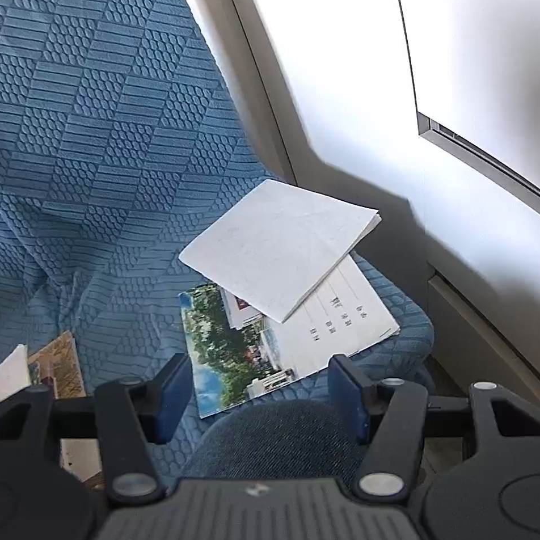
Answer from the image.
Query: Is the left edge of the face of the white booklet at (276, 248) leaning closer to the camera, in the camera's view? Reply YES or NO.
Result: NO
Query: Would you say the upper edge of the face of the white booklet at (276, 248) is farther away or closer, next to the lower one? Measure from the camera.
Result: Farther away.
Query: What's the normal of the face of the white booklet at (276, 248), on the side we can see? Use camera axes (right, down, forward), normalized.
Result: x=-0.32, y=-0.64, z=-0.69
